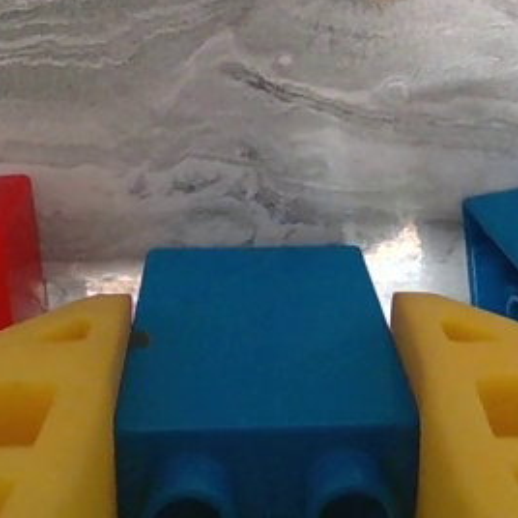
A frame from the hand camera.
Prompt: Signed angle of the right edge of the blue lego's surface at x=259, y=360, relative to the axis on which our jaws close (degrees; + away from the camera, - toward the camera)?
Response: 1

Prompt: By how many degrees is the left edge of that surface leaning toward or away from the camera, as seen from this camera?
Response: 1 degree toward

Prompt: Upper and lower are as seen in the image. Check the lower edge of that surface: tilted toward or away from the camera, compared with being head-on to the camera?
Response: toward

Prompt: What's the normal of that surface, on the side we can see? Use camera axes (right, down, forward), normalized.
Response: x=0.01, y=-0.88, z=-0.47

